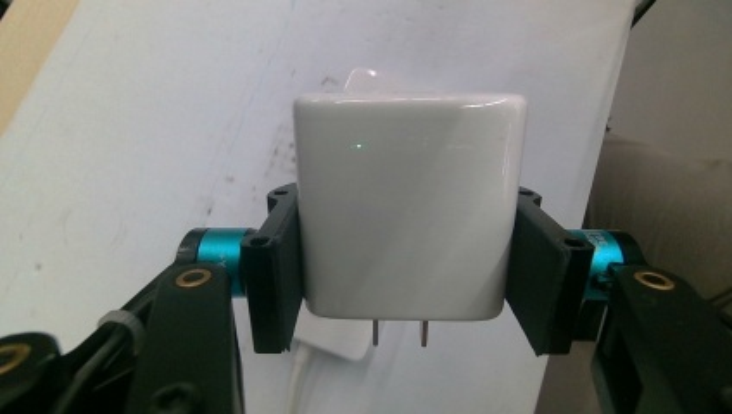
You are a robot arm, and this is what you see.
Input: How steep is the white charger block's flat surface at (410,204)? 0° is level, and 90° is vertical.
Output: 29 degrees
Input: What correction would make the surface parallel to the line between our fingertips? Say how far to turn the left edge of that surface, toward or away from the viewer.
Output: Turn it 2 degrees toward the viewer
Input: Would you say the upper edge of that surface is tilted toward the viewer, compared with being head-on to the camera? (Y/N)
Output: Y
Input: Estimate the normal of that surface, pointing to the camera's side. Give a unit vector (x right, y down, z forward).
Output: (-0.04, 0.29, -0.96)
